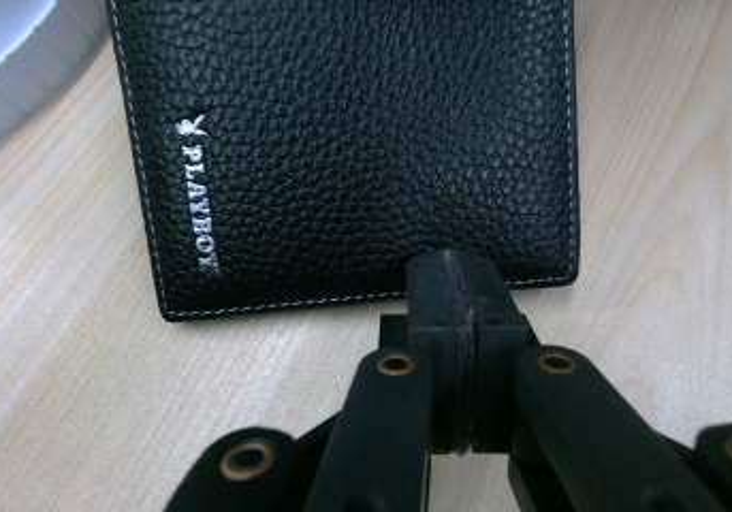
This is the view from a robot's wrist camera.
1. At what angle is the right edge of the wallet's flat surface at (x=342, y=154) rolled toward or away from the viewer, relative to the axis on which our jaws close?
away from the viewer by 5°
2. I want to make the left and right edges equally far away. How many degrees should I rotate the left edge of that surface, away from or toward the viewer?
turn it toward the viewer by 4°
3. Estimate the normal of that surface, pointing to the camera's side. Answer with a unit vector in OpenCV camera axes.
x=-0.01, y=0.09, z=-1.00
